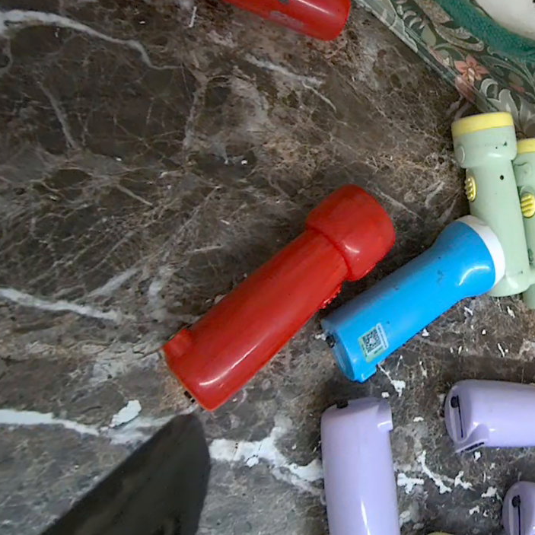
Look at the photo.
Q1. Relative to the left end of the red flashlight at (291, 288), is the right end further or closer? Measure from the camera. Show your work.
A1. Ends: right (380, 204); left (185, 388)
Axis, left to right (right, down, forward): (0.74, -0.64, 0.19)
Result: Further

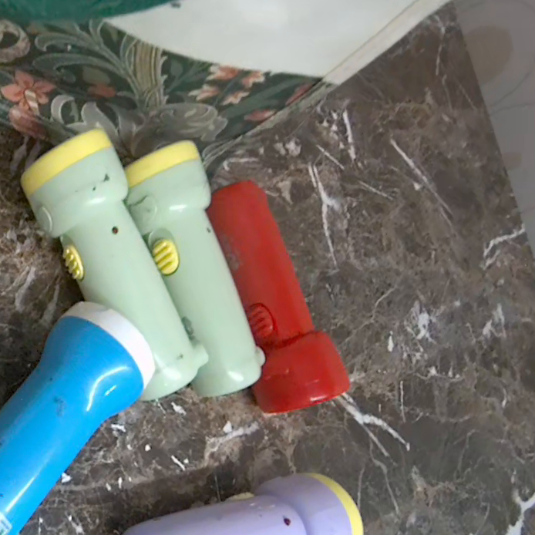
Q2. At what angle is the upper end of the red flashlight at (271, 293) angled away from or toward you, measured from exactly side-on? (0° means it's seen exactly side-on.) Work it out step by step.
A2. Ends: upper (231, 184); lower (313, 405)
Axis, lower to upper (right, down, forward): (-0.35, -0.93, 0.14)
Result: Away by 6°

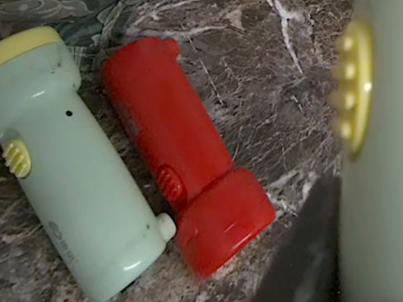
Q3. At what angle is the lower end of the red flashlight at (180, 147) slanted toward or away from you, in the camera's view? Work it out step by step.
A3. Ends: lower (237, 253); upper (126, 45)
Axis, upper to lower (right, down, forward): (0.52, 0.83, -0.19)
Result: Toward by 13°

